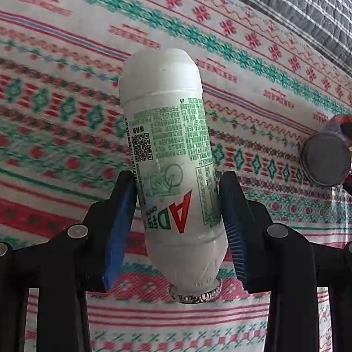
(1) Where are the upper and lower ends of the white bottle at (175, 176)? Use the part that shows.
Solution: (157, 49) and (196, 302)
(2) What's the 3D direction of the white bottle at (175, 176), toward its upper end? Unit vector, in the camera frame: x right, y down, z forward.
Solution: (-0.15, -0.98, -0.15)
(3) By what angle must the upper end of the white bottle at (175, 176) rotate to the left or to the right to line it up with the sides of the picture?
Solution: Turn it 9° right.
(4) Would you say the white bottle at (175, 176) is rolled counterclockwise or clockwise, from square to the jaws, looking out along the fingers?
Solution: CCW.
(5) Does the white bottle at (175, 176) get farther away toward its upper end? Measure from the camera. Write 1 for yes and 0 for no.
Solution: 0
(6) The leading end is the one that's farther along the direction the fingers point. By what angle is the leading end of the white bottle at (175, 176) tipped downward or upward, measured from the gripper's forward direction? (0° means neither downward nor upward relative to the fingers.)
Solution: 69° up.
